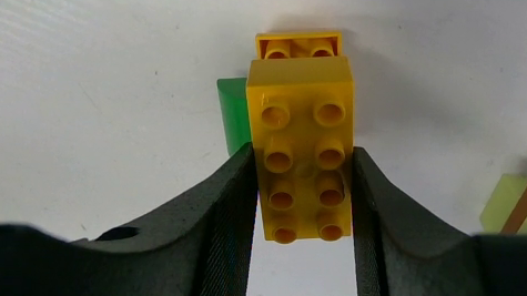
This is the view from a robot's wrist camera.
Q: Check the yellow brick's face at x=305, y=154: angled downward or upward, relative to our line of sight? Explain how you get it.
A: Normal (right, down, forward): [-0.10, 0.56, -0.83]
Result: down
